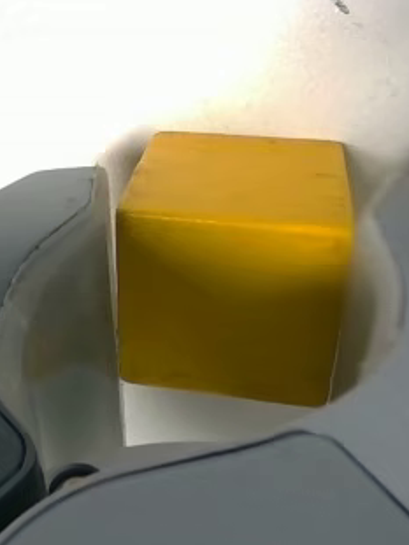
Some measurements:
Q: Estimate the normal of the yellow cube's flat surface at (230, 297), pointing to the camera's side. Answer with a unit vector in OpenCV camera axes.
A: [-0.10, 0.48, -0.87]
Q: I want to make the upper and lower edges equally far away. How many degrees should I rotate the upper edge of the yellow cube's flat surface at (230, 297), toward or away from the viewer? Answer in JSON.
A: {"turn": "away", "degrees": 31}
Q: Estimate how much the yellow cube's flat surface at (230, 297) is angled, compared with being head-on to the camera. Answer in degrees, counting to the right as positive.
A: -5
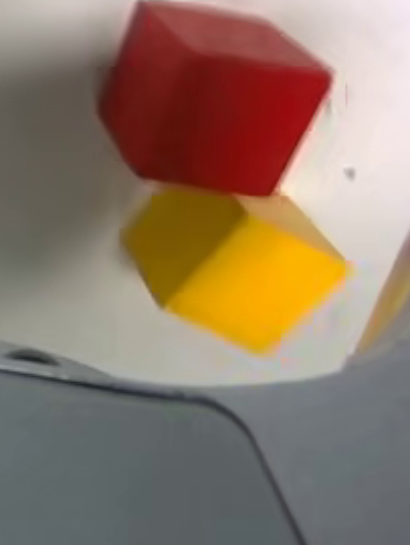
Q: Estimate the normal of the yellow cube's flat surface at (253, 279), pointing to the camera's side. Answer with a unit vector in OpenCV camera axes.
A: [0.29, 0.60, -0.74]
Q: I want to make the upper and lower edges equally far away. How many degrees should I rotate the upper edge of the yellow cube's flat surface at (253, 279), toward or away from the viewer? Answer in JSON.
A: {"turn": "away", "degrees": 40}
